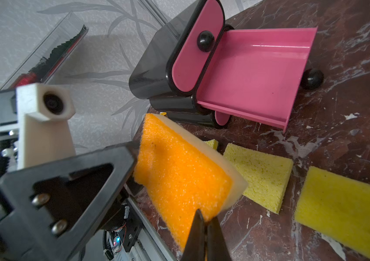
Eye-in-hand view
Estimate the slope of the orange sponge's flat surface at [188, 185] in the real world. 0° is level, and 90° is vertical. 19 degrees
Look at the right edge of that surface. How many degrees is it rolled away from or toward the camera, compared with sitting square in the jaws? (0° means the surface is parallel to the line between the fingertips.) Toward the camera by 40 degrees
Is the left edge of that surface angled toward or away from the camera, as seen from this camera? Away from the camera
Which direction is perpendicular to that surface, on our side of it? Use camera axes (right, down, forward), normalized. [-0.74, -0.13, -0.66]
